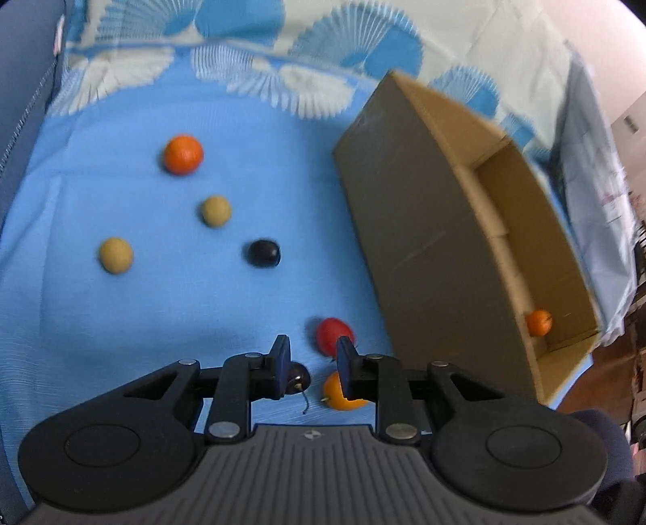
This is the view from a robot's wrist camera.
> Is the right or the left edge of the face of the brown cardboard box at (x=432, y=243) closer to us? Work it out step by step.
Normal (right, down, forward): (-0.85, 0.01, -0.53)
Result: The right edge
